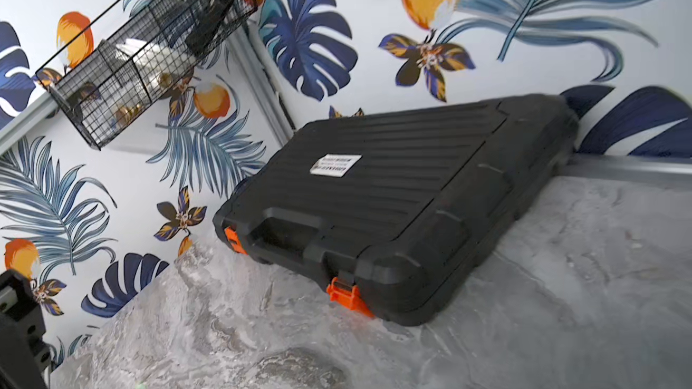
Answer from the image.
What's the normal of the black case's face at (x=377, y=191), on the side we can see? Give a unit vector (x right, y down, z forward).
x=-0.36, y=-0.77, z=-0.53
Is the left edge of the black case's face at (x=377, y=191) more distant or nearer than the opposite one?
More distant.
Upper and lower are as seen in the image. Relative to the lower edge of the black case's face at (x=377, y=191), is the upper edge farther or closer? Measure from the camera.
Farther.
